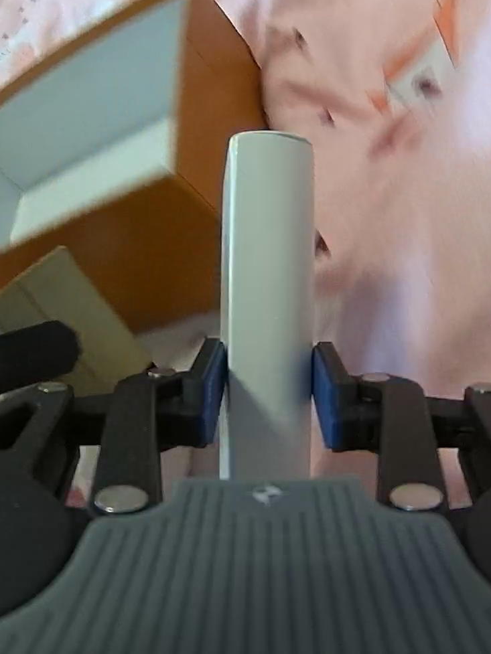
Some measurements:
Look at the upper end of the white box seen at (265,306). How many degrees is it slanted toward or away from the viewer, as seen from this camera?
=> 1° toward the viewer
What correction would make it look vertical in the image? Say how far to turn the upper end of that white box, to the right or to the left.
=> turn it 1° to the left
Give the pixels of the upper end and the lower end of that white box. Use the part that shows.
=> (268,131) and (262,480)
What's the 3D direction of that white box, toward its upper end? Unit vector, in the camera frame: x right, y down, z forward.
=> x=0.02, y=-1.00, z=-0.06
